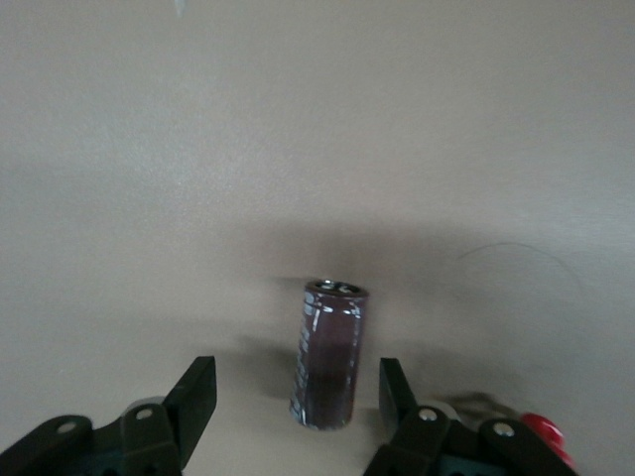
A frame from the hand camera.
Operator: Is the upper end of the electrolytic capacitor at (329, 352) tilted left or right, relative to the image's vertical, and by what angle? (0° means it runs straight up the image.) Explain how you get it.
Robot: Ends: upper (337, 281); lower (320, 430)
Result: Right by 7 degrees
